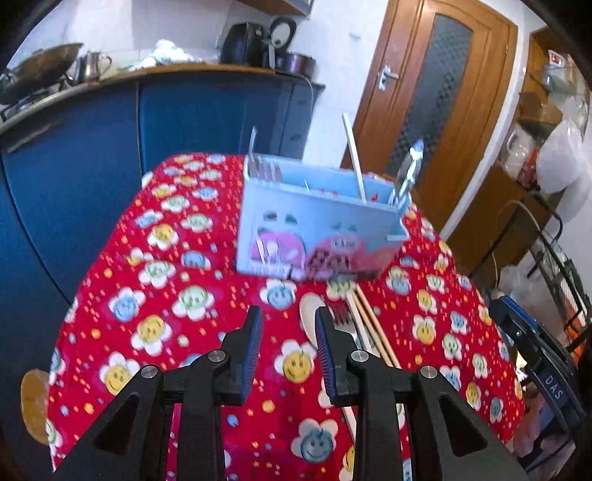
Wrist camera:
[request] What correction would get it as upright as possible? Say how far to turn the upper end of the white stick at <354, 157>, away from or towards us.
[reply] turn it towards us by 27°
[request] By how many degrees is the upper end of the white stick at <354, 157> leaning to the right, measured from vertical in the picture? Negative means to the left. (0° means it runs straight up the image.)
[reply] -12
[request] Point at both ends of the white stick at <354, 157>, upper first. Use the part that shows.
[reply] <344, 113> and <363, 201>
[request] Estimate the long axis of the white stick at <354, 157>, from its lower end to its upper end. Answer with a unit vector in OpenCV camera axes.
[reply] x=-0.18, y=-0.97, z=-0.14
